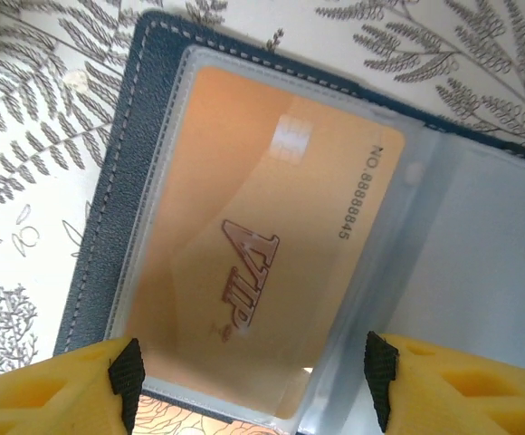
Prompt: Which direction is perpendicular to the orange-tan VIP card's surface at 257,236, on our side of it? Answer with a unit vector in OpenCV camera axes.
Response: (0.01, 0.18, -0.98)

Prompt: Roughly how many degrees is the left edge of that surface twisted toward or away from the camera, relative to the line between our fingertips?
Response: 1 degree away from the camera

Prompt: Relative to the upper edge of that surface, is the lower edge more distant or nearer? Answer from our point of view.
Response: More distant

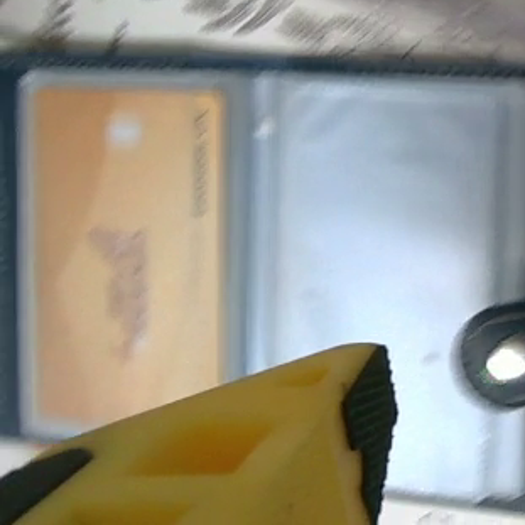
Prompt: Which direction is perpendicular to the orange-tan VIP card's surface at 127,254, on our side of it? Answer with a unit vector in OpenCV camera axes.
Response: (-0.55, 0.23, -0.80)

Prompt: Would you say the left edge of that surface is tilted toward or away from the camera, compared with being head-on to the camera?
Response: Away from the camera

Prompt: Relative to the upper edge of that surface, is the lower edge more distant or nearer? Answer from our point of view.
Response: More distant

